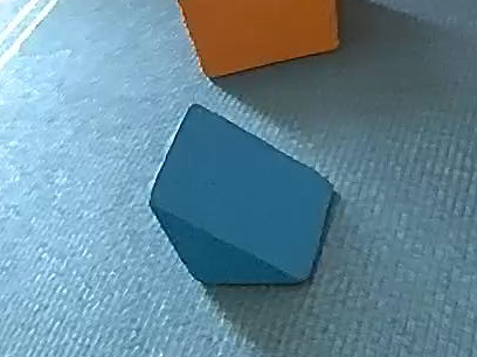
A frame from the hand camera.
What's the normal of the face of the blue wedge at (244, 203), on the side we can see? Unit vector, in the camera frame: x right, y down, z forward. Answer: x=0.43, y=-0.46, z=-0.78
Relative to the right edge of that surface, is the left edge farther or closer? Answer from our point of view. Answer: closer
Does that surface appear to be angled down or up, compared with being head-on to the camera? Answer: up
